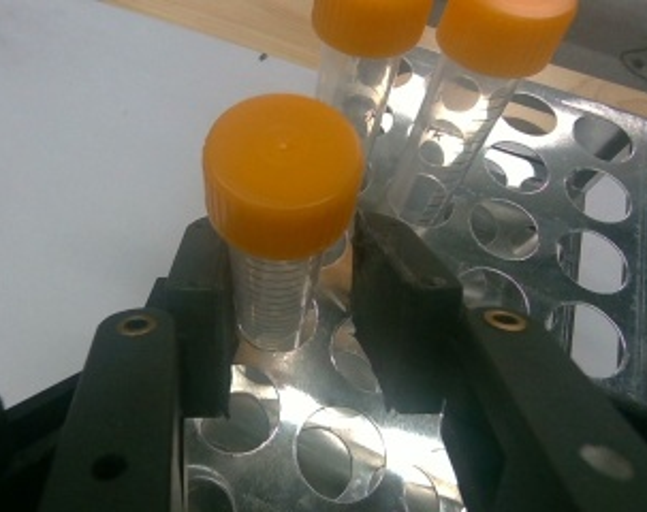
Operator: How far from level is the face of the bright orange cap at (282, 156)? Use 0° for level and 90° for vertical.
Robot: 6 degrees
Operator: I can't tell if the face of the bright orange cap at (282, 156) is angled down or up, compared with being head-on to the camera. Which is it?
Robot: Up
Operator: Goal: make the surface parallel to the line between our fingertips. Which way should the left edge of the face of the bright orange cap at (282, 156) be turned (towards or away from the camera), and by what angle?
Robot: Turn it towards the camera by 1 degree
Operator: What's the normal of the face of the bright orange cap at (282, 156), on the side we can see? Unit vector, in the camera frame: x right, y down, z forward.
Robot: x=0.12, y=-0.39, z=-0.91
